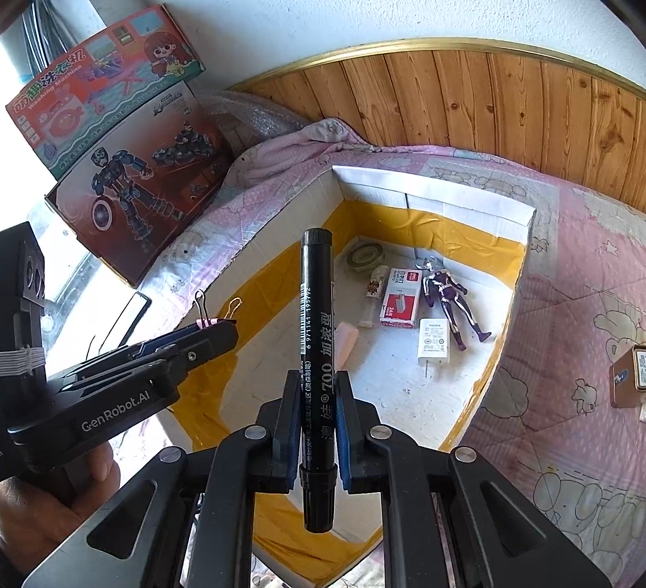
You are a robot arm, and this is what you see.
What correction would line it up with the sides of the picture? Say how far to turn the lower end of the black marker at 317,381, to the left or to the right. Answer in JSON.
{"turn": "none", "degrees": 0}
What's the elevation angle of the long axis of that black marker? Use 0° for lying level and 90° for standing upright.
23°
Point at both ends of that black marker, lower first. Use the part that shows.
318,532 and 316,228
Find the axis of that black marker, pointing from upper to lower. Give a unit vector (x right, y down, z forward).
x=0.01, y=0.97, z=-0.22
